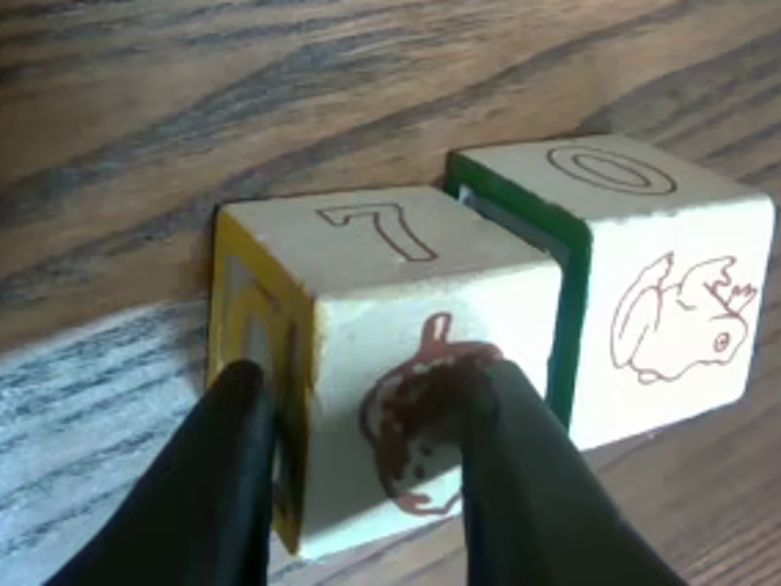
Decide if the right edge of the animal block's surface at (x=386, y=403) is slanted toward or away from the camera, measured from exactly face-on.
Away from the camera.
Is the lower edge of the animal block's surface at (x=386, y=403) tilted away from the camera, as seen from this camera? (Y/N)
Y
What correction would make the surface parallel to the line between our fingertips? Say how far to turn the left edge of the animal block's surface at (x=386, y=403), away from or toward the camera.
Turn it away from the camera by 26°.
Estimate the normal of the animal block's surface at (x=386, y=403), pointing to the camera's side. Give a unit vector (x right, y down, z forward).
[0.47, 0.34, -0.82]
